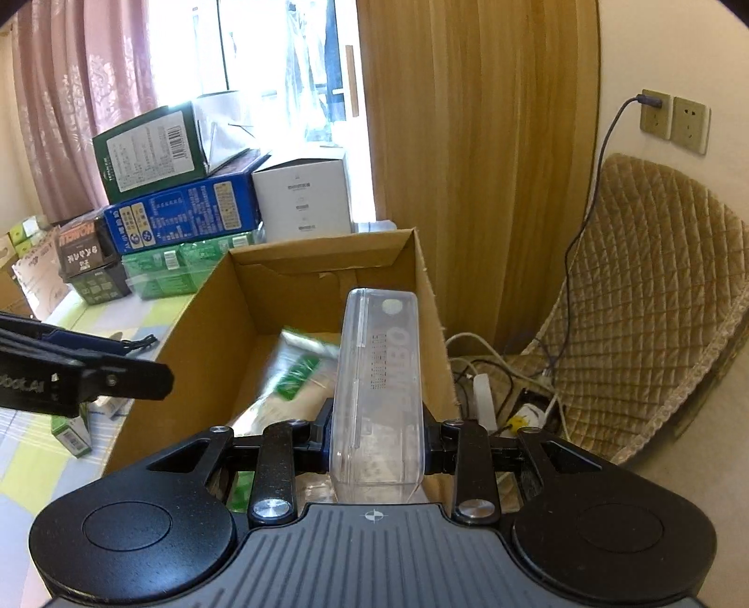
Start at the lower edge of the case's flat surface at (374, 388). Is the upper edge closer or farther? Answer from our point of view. farther
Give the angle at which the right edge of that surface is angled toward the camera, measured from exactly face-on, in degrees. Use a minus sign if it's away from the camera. -1
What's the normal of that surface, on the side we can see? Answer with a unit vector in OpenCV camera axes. x=0.01, y=-0.72, z=-0.69
